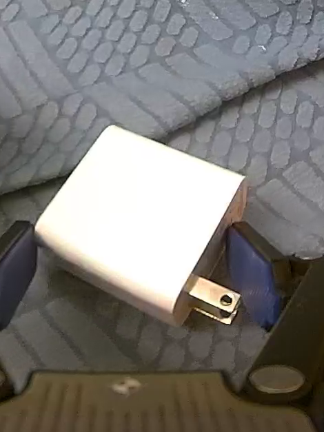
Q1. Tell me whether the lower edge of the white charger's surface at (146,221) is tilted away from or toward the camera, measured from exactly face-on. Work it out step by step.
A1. Normal (right, down, forward): [-0.09, -0.43, -0.90]
Result: toward

